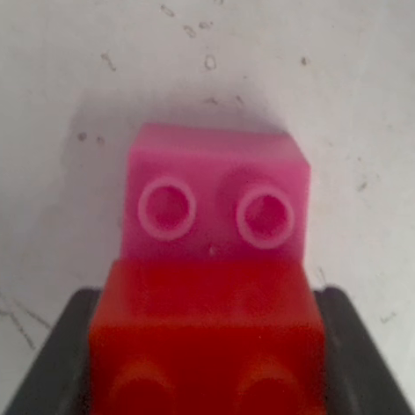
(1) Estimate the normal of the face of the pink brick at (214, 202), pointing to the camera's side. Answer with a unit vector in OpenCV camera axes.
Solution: (-0.04, 0.25, -0.97)
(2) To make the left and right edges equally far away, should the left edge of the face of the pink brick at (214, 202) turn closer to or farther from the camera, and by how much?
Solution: turn it closer to the camera by 2 degrees
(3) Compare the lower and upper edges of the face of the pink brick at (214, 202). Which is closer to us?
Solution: upper
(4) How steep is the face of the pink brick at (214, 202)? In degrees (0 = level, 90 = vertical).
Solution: 5 degrees
